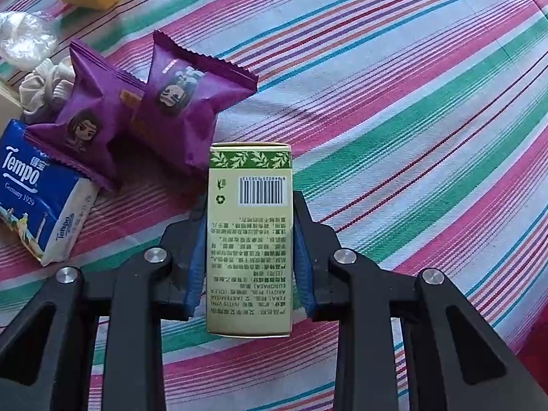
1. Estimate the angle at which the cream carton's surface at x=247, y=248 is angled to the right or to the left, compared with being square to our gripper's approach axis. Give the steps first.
Normal (right, down, forward): (0.02, -0.10, -0.99)
Fingers: (-0.08, -0.52, 0.85)
Result: 5° left
